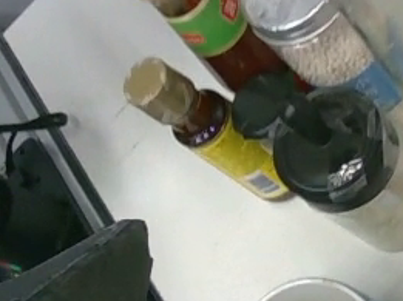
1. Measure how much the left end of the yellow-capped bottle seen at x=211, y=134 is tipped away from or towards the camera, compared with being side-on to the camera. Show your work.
Ends: left x=133, y=66; right x=286, y=198
Axis, right to left (right, down, forward): (-0.59, -0.49, -0.64)
Result: 41 degrees towards the camera
